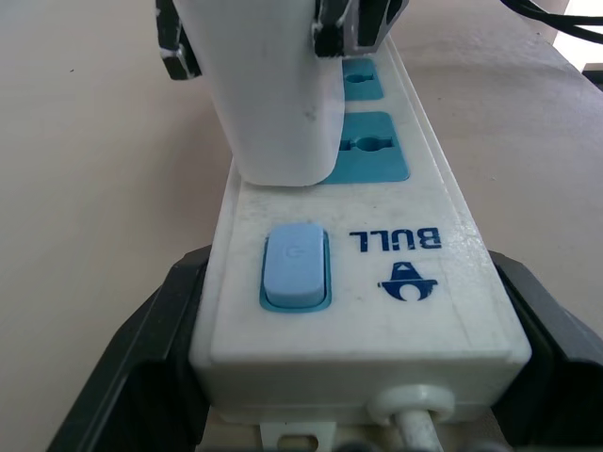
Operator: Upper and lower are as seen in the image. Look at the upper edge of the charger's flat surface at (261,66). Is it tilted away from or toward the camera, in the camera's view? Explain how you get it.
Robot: Normal (right, down, forward): [-0.05, 0.79, -0.61]
Result: Toward.
